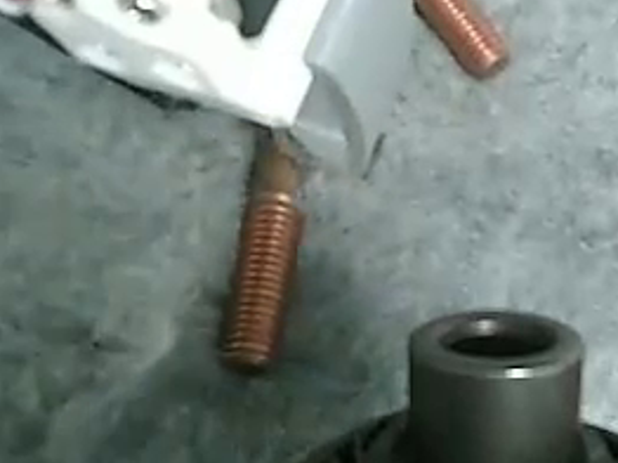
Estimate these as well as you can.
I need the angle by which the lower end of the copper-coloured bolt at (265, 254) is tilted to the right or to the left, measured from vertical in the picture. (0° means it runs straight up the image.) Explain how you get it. Ends: lower (246, 372); upper (283, 138)
Result: 9 degrees left.
